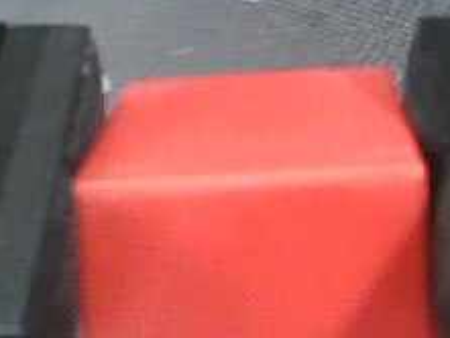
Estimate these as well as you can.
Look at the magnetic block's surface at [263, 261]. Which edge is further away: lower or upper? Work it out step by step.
Normal (right, down, forward): [-0.02, 0.51, -0.86]
Result: The lower edge.
